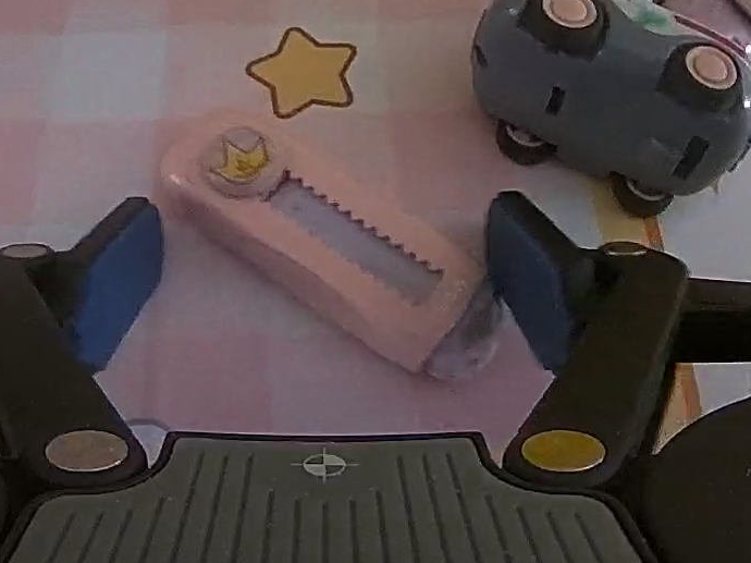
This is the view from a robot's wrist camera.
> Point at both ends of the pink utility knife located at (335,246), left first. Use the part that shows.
(182,132) and (492,353)
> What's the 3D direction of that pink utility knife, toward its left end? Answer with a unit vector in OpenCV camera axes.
[-0.80, -0.57, 0.20]
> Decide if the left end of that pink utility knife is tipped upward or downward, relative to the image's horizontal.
up
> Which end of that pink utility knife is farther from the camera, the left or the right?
left
